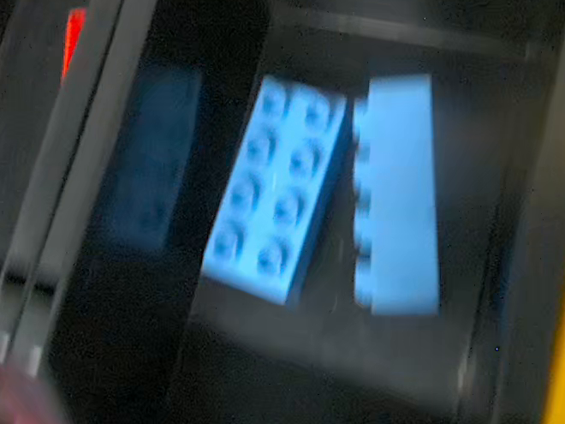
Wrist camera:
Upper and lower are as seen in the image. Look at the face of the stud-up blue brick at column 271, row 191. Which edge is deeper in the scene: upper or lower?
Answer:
upper
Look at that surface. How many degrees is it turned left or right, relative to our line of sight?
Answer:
left by 14 degrees
